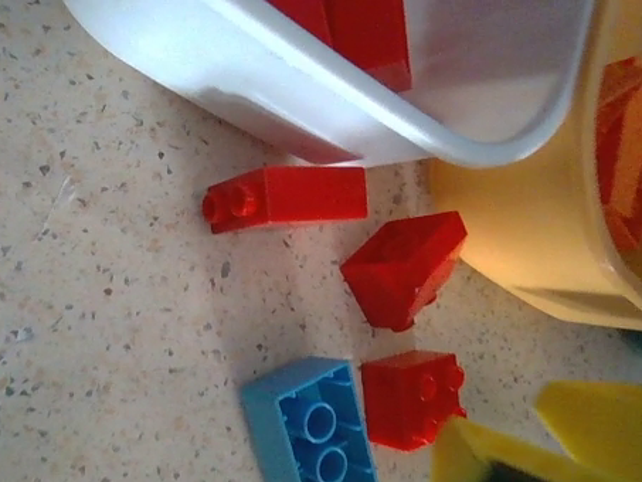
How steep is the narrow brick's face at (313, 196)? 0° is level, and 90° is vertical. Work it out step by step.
Normal (right, down, forward): [0.65, -0.05, -0.76]
Up: [0.65, -0.09, -0.75]
Result: 3°
